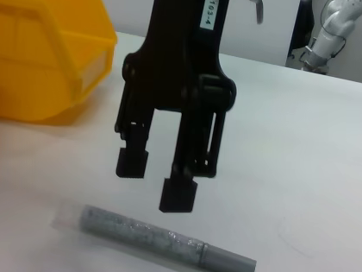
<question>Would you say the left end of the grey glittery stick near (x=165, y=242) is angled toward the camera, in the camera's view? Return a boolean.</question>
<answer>false</answer>
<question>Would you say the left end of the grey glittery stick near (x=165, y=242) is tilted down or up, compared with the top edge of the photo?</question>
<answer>up</answer>
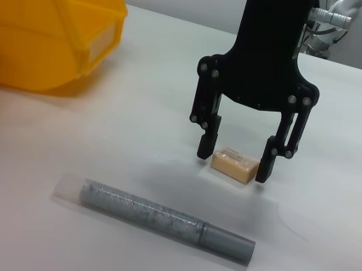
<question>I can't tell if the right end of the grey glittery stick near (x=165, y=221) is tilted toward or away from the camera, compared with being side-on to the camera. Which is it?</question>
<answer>toward</answer>
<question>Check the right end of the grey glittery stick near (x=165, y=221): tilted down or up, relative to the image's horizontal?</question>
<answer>down</answer>
